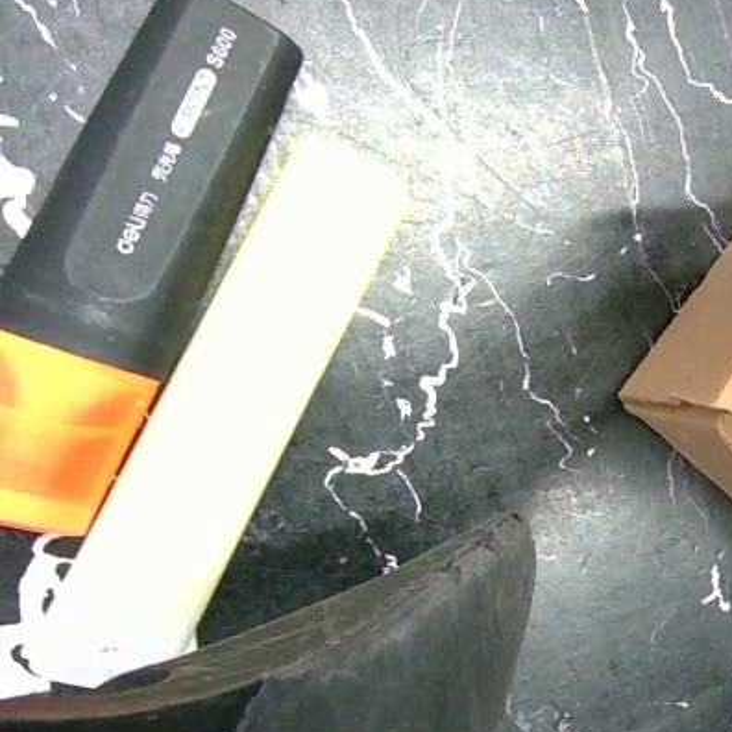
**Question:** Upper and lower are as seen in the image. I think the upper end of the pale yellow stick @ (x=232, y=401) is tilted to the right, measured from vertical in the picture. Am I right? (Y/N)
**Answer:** Y

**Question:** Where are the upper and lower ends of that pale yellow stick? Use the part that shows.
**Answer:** (x=359, y=152) and (x=88, y=687)

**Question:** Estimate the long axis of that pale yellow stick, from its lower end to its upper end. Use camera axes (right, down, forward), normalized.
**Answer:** x=0.42, y=-0.91, z=-0.04

